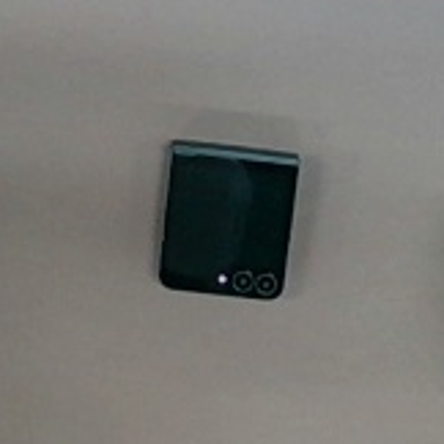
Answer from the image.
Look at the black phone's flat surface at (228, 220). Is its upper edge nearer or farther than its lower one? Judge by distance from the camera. Nearer.
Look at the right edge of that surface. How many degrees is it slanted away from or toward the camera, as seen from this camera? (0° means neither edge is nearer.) 3° toward.
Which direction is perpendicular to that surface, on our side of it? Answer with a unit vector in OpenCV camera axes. x=-0.06, y=0.27, z=-0.96
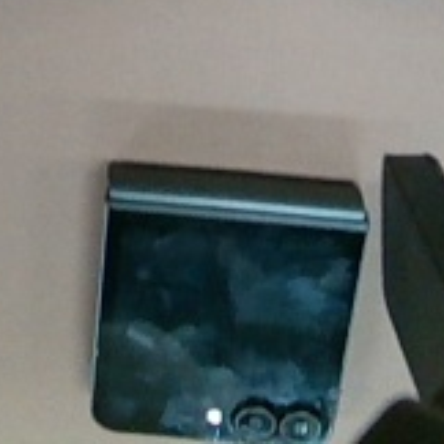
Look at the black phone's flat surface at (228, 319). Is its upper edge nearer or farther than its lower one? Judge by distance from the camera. Nearer.
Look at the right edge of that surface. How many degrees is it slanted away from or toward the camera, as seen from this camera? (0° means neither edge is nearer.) 1° away.
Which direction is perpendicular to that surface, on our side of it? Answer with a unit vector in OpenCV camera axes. x=0.01, y=0.63, z=-0.78
